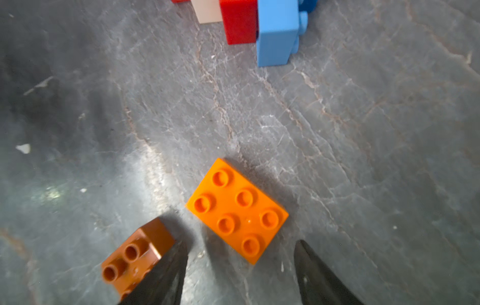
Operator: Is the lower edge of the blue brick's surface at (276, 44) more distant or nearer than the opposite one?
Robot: More distant.
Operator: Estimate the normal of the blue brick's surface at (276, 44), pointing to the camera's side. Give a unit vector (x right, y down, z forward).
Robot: (0.01, 1.00, -0.05)
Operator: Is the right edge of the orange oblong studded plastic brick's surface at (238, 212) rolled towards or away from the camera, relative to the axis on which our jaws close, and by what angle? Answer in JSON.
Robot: {"direction": "towards", "degrees": 4}
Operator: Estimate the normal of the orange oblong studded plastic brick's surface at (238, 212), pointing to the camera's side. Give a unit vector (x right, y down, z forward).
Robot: (-0.08, -0.06, -1.00)
